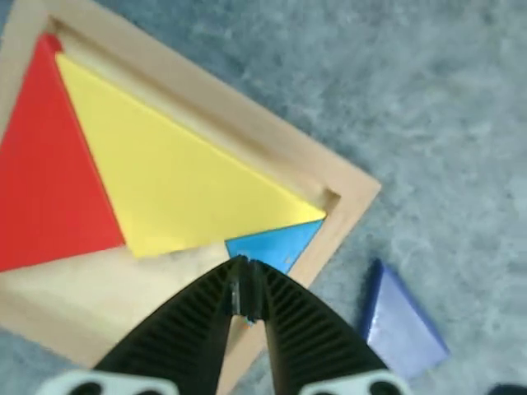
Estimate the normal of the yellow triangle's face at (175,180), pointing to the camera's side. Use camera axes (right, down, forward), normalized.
(-0.04, 0.29, -0.96)
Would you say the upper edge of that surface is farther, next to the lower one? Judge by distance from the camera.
no
